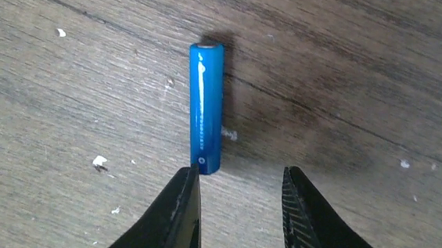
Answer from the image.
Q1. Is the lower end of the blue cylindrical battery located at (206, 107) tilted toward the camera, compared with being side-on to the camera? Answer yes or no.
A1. no

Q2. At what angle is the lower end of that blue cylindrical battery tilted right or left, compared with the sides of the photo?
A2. 1 degree left

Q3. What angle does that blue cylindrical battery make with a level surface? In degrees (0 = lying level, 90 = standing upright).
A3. 1 degree

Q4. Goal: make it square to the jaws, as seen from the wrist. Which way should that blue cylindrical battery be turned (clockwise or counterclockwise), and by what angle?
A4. turn it 4 degrees counterclockwise

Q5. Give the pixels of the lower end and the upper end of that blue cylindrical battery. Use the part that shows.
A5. (204, 174) and (207, 42)

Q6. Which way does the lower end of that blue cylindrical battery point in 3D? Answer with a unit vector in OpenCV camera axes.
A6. x=-0.03, y=0.90, z=0.45

